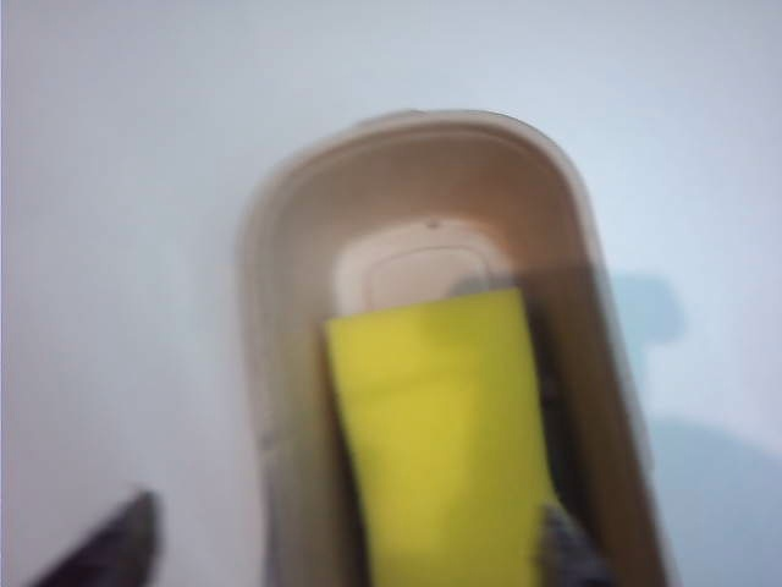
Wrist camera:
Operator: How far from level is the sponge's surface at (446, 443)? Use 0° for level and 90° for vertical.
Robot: 3°.
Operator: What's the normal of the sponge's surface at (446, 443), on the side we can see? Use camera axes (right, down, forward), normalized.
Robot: [-0.14, -0.20, -0.97]
